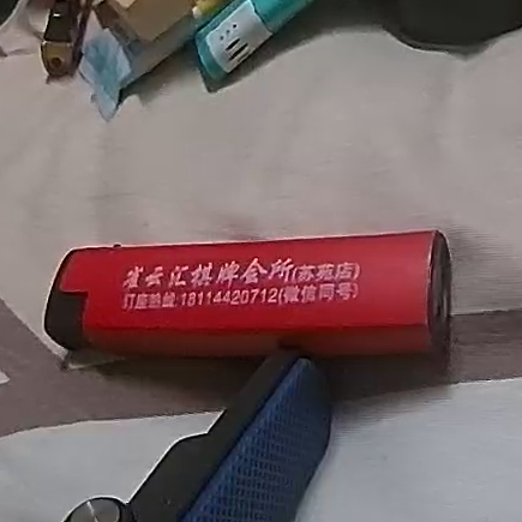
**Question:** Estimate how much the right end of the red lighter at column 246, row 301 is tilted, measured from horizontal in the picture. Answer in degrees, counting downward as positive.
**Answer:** -1

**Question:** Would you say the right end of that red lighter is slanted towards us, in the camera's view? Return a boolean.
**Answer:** True

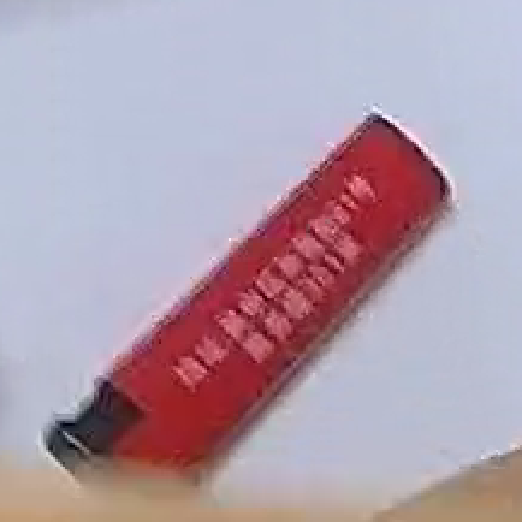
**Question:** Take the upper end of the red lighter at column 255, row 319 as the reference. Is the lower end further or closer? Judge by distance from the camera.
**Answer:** Closer.

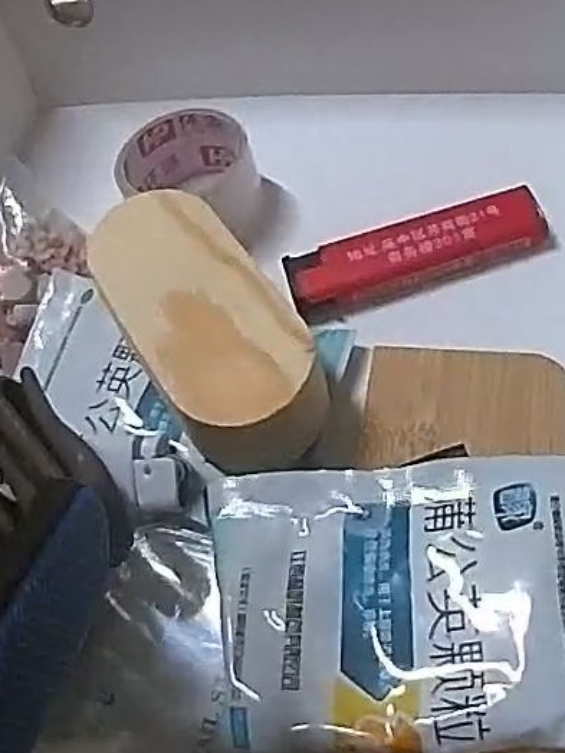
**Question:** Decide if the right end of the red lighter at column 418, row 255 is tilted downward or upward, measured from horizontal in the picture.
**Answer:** Upward.

